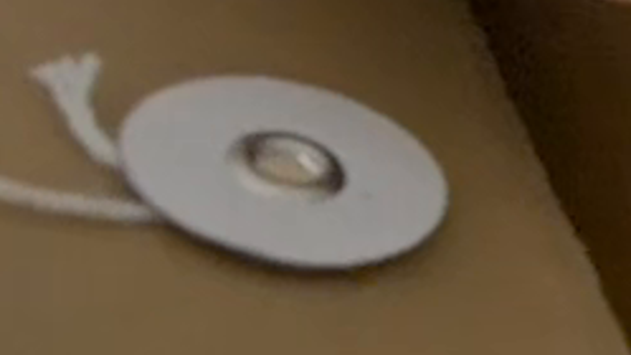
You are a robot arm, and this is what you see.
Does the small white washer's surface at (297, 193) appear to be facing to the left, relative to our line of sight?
No
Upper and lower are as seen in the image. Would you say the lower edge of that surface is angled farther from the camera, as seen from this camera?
No
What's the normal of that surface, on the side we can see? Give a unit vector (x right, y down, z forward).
[0.23, -0.85, -0.47]
